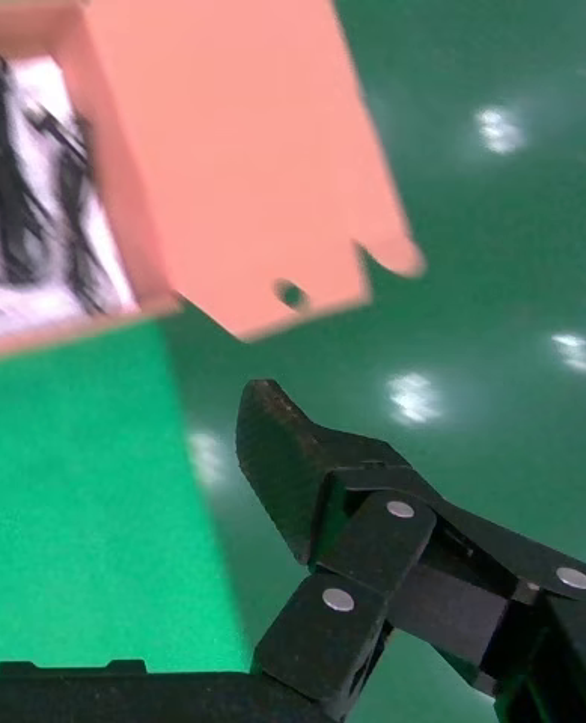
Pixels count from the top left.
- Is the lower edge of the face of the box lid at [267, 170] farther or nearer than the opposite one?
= nearer
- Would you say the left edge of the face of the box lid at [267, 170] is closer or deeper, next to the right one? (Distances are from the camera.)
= closer
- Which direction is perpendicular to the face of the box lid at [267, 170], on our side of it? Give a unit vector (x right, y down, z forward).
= (0.62, -0.12, -0.77)
